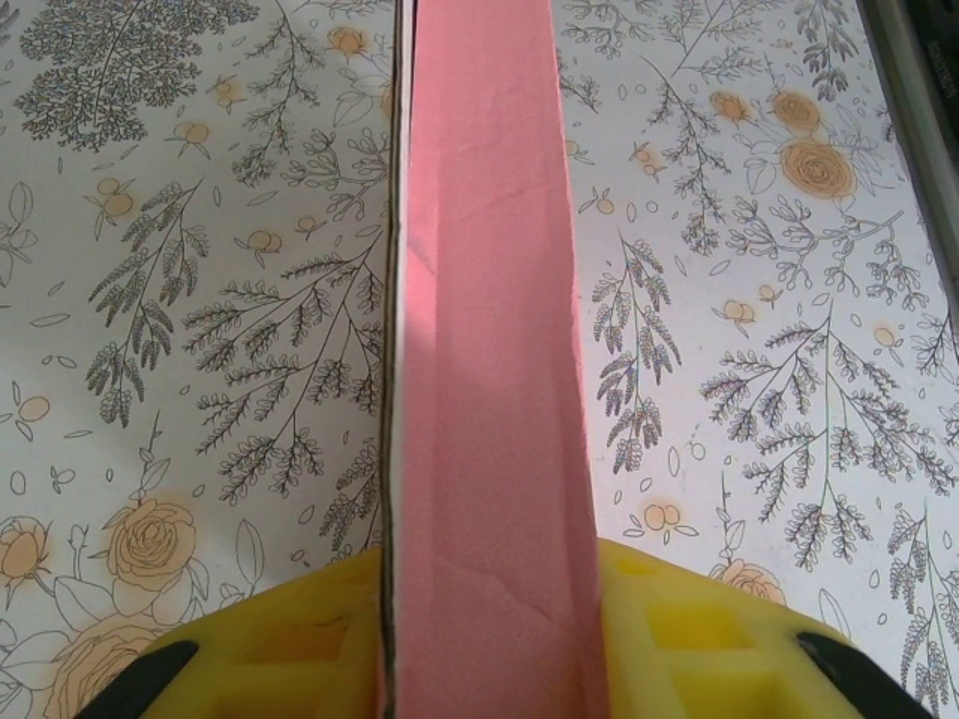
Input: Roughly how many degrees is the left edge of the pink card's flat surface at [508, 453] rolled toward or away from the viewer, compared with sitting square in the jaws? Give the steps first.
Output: Normal (right, down, forward): (0.15, -0.37, -0.92)
Line between the fingertips: (1.00, -0.02, -0.02)
Result: 10° toward.
